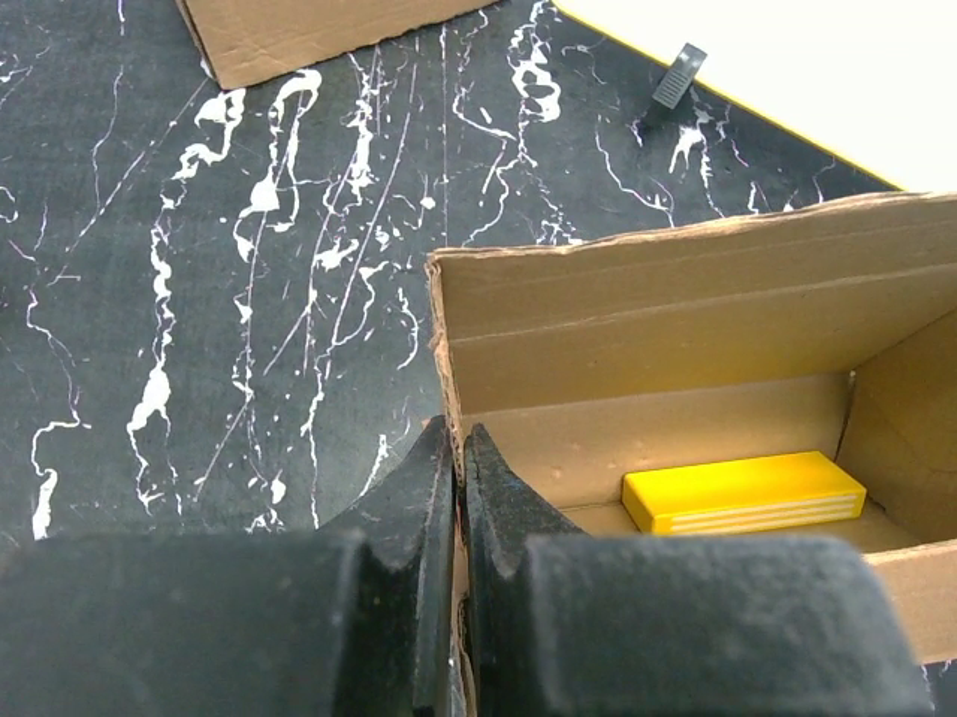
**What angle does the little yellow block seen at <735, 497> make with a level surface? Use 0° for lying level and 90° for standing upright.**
9 degrees

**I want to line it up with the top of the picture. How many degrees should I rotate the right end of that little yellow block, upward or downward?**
Turn it 6 degrees downward

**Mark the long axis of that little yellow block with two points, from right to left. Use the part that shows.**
<863, 484> and <623, 508>

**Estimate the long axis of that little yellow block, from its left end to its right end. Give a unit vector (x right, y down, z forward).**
(0.99, -0.11, -0.04)

